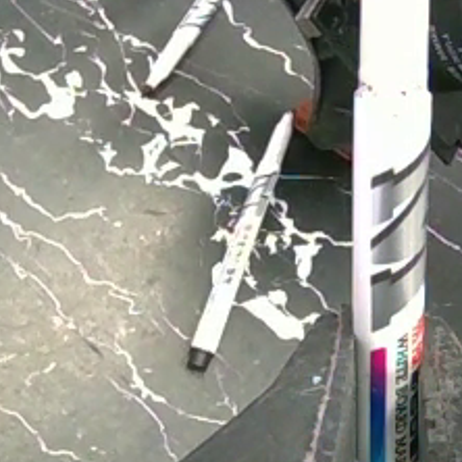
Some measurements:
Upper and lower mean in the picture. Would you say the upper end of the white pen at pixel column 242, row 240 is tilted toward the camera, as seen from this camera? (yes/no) no
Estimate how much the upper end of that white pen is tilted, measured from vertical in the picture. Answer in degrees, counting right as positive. 20
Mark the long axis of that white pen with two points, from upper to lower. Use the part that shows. column 289, row 113 and column 195, row 370
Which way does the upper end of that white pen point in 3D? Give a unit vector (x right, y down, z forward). x=0.32, y=-0.87, z=0.37
